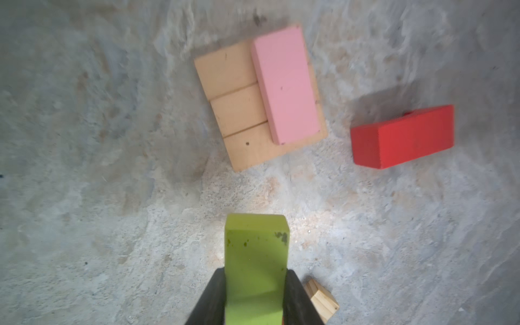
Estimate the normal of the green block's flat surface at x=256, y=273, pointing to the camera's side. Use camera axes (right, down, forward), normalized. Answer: [0.04, 0.07, -1.00]
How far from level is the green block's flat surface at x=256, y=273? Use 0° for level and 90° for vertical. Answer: 9°
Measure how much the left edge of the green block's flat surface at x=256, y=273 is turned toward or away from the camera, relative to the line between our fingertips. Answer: away from the camera by 1°
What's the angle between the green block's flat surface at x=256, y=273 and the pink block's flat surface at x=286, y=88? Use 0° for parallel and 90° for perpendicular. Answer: 8°
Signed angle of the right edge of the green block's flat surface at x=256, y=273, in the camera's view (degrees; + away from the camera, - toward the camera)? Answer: 1
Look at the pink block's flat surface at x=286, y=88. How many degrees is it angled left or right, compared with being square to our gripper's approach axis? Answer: right by 6°
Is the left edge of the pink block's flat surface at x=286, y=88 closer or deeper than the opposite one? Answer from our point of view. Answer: closer
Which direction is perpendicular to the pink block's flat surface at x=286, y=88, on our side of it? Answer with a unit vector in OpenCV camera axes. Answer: [0.16, 0.14, -0.98]
